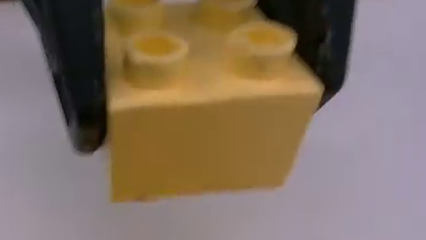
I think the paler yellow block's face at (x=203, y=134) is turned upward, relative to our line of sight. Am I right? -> No.
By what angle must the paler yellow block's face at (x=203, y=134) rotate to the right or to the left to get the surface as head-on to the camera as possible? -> Turn it 20° left.
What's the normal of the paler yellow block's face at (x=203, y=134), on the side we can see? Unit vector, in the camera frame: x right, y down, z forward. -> (0.32, 0.44, -0.84)
